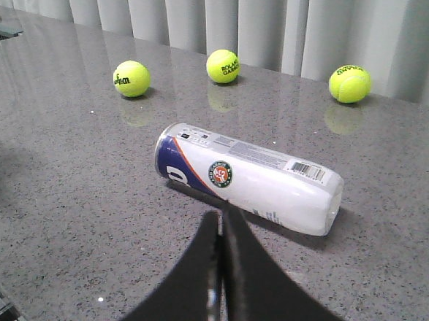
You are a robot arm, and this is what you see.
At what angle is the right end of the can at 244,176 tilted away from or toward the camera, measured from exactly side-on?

Toward the camera by 23 degrees

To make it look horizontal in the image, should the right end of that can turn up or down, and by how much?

Turn it up by 20 degrees

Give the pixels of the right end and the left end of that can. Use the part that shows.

338,211 and 156,143

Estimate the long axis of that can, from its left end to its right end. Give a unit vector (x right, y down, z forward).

[0.84, 0.31, -0.44]

